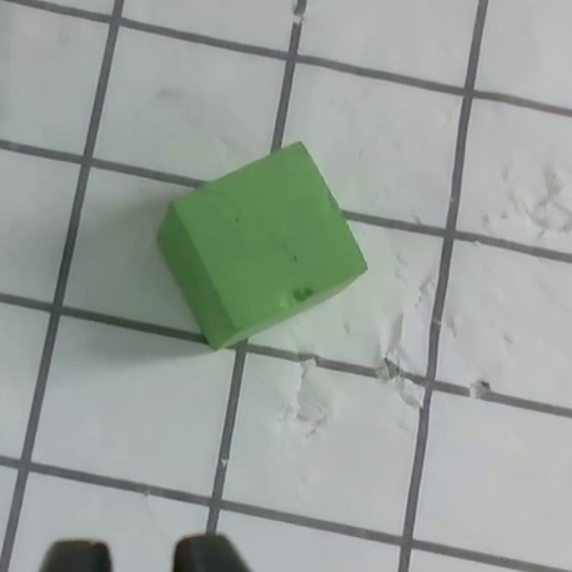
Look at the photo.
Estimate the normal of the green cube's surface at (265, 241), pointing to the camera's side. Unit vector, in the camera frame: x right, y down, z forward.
[0.22, -0.19, -0.96]

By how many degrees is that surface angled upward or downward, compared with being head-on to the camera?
Upward by 13°

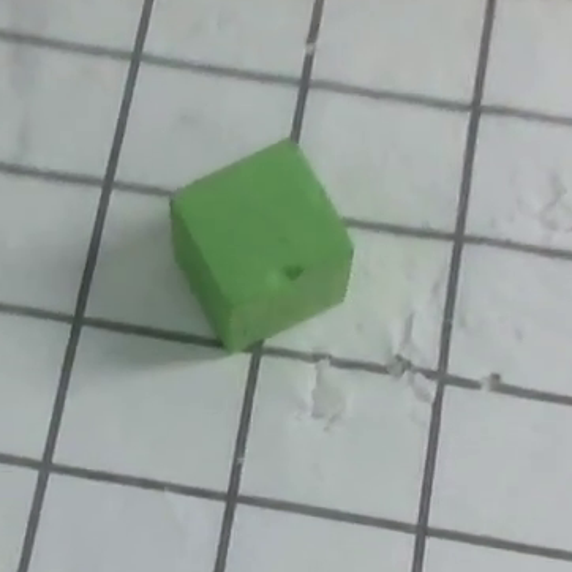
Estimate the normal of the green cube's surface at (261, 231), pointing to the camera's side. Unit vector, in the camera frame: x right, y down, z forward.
[0.06, -0.34, -0.94]

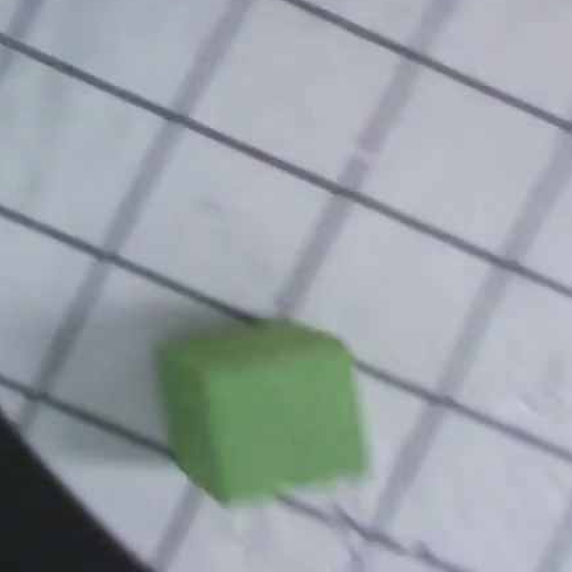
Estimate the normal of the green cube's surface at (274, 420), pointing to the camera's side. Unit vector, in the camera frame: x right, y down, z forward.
[0.38, 0.16, -0.91]

